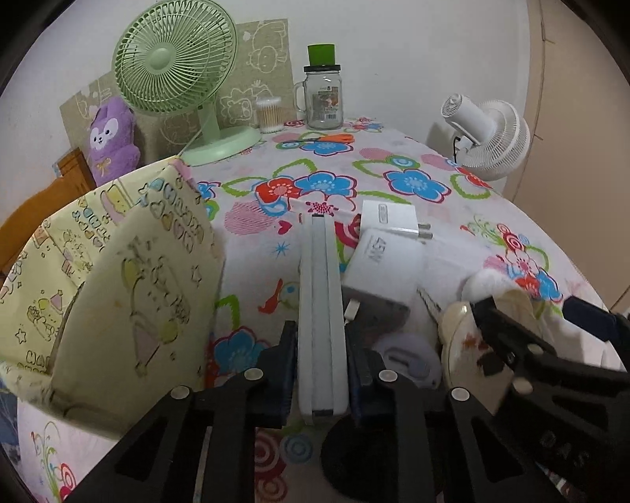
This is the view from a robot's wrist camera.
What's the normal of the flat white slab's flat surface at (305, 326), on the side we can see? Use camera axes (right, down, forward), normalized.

[-0.02, -0.72, -0.70]

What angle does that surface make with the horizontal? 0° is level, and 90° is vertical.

3 deg

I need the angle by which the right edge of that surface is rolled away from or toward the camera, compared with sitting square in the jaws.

2 deg toward

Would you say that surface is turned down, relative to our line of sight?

No

